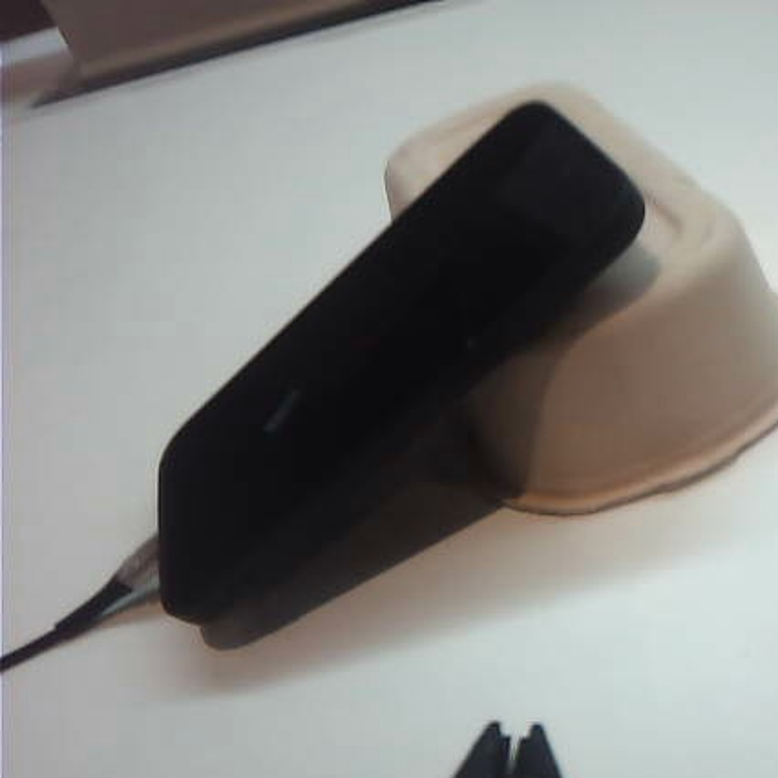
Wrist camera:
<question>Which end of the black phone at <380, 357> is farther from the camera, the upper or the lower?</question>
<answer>the lower end</answer>
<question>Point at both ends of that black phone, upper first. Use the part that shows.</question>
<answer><593, 140> and <146, 594></answer>
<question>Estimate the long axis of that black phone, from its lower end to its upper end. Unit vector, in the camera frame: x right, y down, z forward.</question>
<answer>[0.67, -0.69, -0.27]</answer>
